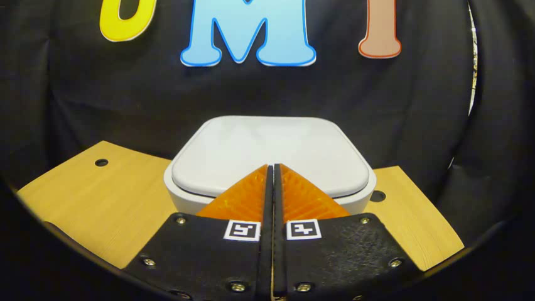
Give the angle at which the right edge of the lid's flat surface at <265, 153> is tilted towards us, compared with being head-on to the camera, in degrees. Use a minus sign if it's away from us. 0
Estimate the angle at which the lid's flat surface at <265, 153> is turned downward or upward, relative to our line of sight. 56 degrees upward
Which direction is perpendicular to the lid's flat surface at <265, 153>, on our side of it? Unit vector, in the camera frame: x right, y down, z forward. x=0.01, y=-0.84, z=-0.54
